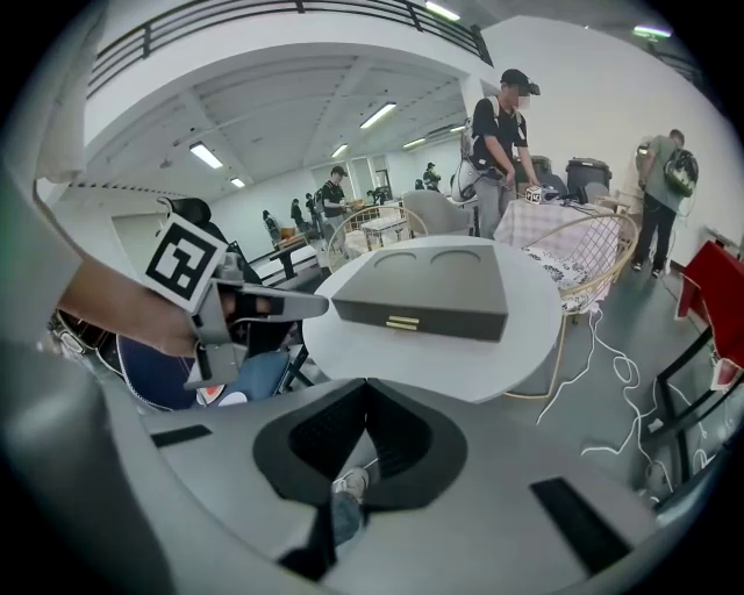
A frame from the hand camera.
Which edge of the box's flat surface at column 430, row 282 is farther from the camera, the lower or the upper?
Upper

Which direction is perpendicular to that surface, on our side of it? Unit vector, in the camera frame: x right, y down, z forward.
[-0.25, -0.80, -0.55]

